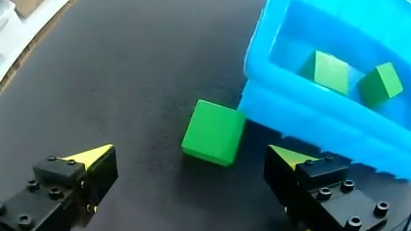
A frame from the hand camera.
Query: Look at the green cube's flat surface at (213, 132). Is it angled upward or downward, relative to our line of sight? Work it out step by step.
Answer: Normal (right, down, forward): (0.04, -0.30, -0.95)
Result: Up.
